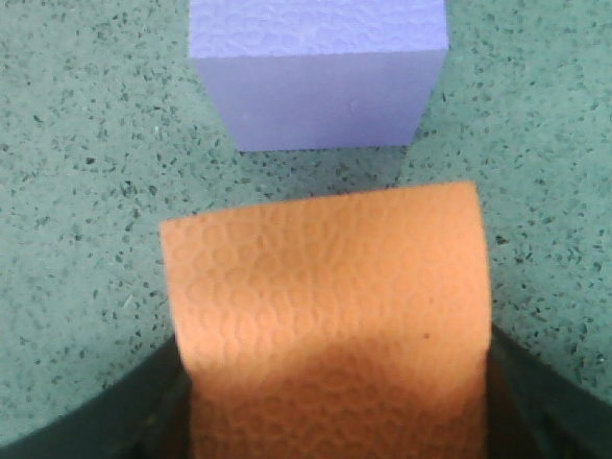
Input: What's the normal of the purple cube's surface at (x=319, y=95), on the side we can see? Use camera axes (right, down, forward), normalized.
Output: [0.02, 0.98, -0.22]
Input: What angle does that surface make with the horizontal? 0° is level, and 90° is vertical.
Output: 89°
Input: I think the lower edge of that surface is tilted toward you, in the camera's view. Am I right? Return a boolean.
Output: false
